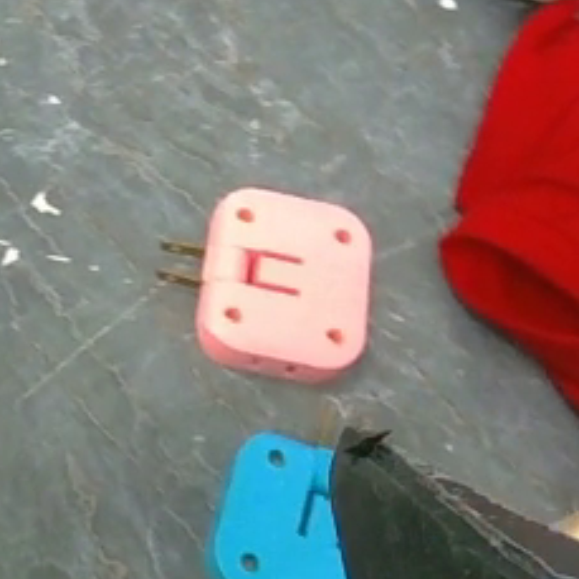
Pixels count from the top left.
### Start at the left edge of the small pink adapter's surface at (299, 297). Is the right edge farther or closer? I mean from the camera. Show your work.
Normal (right, down, forward): x=0.27, y=-0.43, z=-0.86
Result: Farther

